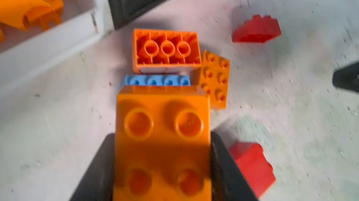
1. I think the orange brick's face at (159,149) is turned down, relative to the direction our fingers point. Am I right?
no
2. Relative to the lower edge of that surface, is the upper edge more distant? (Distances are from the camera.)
no
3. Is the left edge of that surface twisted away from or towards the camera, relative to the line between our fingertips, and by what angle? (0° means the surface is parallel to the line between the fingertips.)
2° towards
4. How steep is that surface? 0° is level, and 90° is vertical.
24°
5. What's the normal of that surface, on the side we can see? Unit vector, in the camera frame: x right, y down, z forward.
[0.10, 0.17, -0.98]
